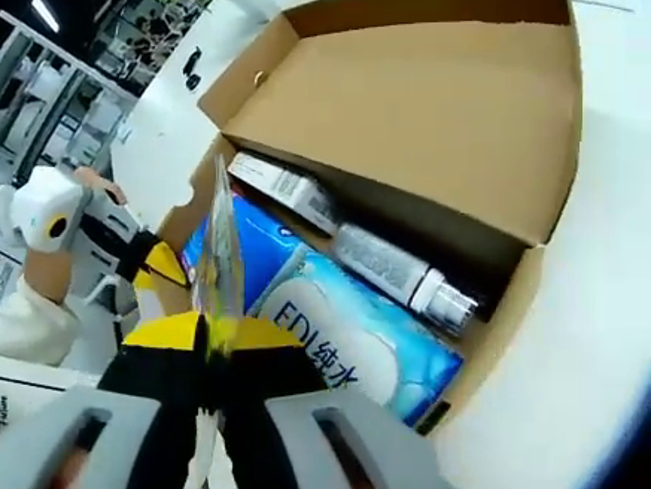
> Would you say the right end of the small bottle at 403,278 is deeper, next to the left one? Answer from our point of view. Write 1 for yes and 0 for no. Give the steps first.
Ends: right 469,320; left 335,235
Axis, left to right (right, down, forward): (0.66, 0.45, -0.60)
Result: 0
